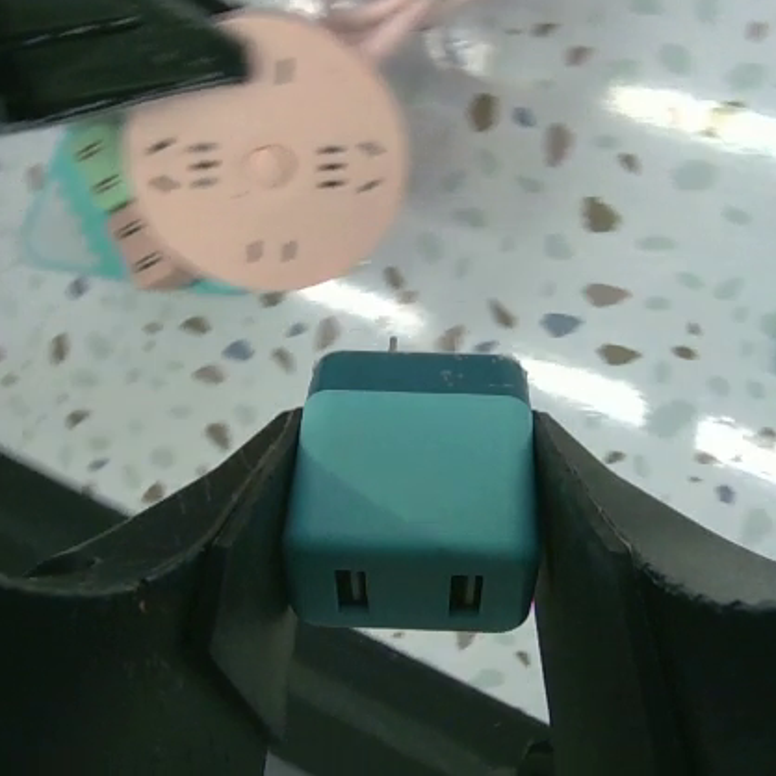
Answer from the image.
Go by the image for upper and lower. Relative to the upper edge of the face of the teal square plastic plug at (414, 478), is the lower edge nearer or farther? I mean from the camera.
Nearer
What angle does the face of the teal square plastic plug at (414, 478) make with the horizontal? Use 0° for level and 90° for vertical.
52 degrees
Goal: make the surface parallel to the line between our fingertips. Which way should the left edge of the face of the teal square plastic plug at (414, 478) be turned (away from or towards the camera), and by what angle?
Turn it away from the camera by 1 degree
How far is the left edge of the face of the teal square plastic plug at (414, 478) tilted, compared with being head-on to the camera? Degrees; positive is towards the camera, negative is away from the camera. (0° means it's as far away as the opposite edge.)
0
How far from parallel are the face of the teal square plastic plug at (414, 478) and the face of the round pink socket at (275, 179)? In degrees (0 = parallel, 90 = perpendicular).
66 degrees
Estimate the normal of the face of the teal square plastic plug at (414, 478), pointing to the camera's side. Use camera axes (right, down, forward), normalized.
(-0.03, -0.57, -0.82)
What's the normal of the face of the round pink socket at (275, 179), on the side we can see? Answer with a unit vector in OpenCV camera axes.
(0.11, 0.51, -0.86)
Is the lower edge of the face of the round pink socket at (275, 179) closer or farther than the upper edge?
Farther
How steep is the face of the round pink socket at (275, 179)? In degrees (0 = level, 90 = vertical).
32 degrees
